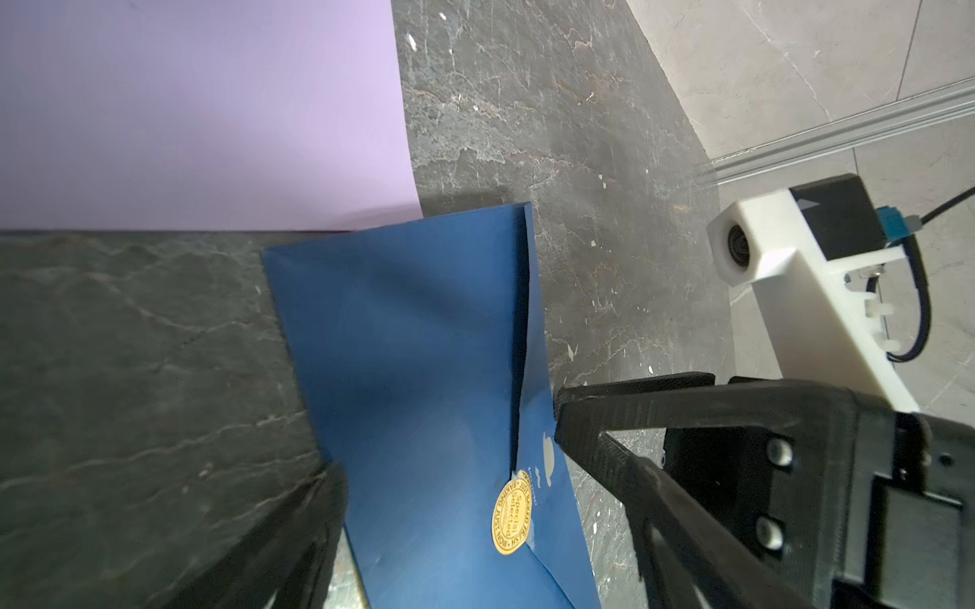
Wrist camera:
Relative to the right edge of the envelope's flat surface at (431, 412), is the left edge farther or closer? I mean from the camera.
Closer
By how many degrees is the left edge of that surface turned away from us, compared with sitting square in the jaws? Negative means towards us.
-45
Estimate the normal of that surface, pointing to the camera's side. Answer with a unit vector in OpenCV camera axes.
x=0.70, y=-0.06, z=-0.71
